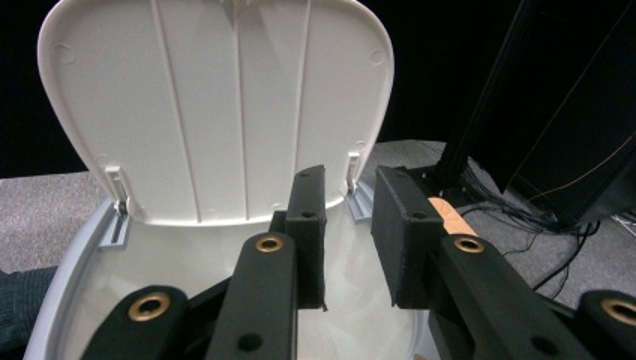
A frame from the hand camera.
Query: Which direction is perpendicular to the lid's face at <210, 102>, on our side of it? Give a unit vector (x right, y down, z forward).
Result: [0.23, 0.67, -0.70]
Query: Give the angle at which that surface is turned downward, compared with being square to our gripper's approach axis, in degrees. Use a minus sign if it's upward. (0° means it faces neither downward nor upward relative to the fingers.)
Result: 25
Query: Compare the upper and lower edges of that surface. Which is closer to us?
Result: upper
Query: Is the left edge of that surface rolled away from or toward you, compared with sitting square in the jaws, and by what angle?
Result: 13° toward
